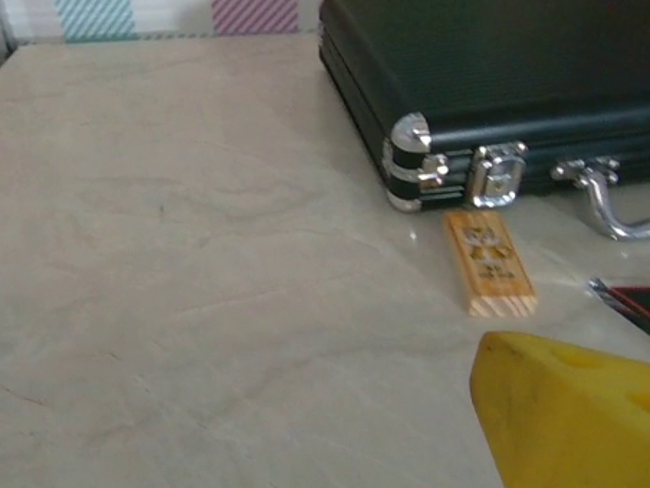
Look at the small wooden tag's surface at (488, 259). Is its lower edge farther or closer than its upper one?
Closer.

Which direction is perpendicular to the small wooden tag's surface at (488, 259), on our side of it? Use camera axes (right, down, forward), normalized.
x=0.02, y=-0.68, z=-0.73

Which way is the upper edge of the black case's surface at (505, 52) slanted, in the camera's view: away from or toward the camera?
Away.

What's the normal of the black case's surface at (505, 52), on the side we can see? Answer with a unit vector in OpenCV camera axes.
x=0.02, y=-0.69, z=-0.73

